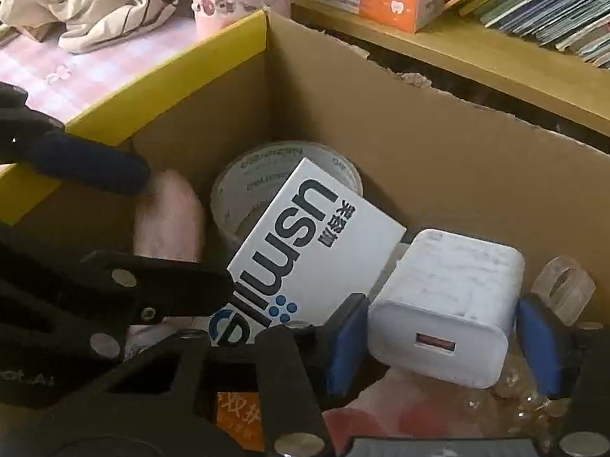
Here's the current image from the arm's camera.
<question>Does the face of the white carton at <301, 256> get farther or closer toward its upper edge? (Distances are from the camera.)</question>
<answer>Farther</answer>
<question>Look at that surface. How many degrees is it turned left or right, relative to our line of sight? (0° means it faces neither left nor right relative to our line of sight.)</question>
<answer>Right by 6°</answer>
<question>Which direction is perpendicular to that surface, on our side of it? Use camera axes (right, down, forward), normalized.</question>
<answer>(0.11, -0.23, -0.97)</answer>
